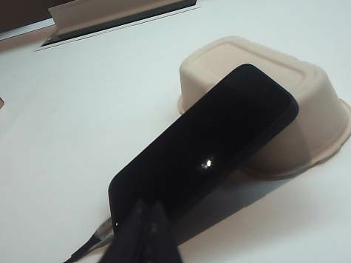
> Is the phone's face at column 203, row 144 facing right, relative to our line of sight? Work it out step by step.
Normal (right, down, forward): (-0.59, -0.53, -0.61)
Result: no
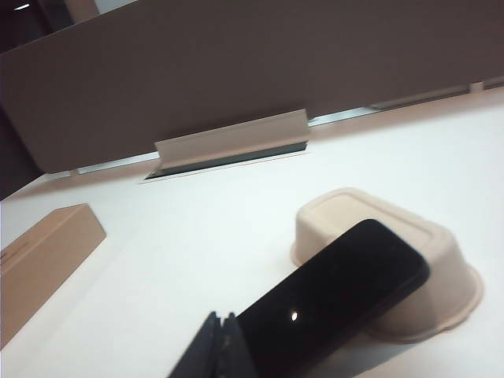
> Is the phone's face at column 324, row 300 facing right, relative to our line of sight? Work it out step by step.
Normal (right, down, forward): (-0.56, -0.70, -0.45)
Result: no
